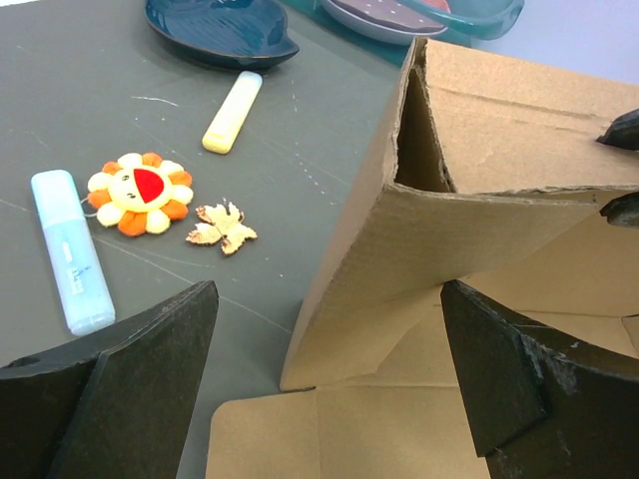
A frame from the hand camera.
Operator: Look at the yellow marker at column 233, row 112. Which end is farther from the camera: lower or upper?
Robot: The upper end
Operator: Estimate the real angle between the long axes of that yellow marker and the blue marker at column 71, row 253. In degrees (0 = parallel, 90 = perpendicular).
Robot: 39 deg
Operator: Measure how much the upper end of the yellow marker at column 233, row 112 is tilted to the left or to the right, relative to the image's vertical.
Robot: 29 deg to the right
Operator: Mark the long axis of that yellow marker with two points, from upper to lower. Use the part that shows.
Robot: column 255, row 72 and column 212, row 152
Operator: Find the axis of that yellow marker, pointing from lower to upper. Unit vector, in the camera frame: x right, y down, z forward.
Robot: (0.15, -0.75, 0.65)
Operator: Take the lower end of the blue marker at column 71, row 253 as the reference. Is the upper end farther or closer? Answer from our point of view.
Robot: Farther
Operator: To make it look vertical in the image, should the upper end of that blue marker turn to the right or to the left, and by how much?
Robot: Turn it 15 deg to the right
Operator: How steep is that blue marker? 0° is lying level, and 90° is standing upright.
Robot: 3 deg
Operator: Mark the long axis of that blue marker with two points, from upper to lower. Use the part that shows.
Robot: column 49, row 171 and column 92, row 331
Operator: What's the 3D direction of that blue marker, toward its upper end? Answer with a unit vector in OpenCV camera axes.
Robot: (-0.48, -0.78, 0.41)
